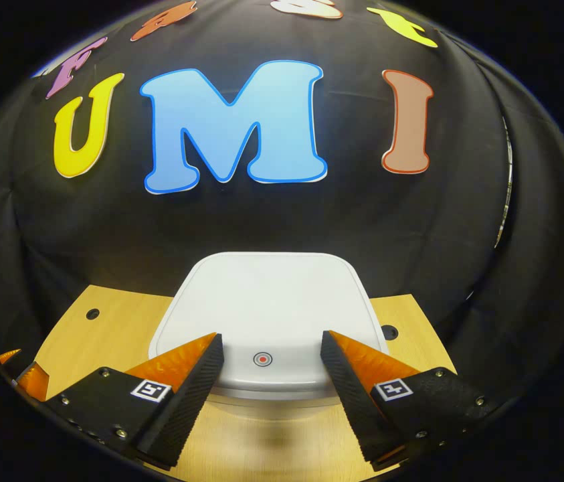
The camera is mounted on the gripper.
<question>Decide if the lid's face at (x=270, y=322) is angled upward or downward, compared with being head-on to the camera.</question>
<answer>Up.</answer>
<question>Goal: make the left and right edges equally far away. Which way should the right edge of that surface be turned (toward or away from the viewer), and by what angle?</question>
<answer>Turn it 3 degrees away from the viewer.</answer>
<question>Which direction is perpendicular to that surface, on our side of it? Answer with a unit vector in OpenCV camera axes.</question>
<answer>x=-0.01, y=-0.88, z=-0.47</answer>
